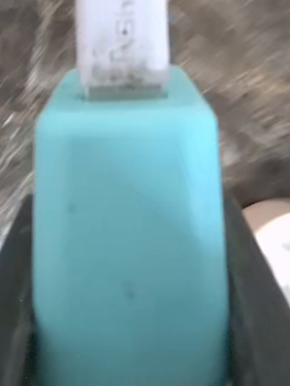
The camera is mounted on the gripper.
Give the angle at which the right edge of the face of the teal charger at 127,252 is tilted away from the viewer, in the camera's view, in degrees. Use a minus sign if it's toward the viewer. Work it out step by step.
Normal (right, down, forward): (0.08, 0.29, -0.95)
Result: 3
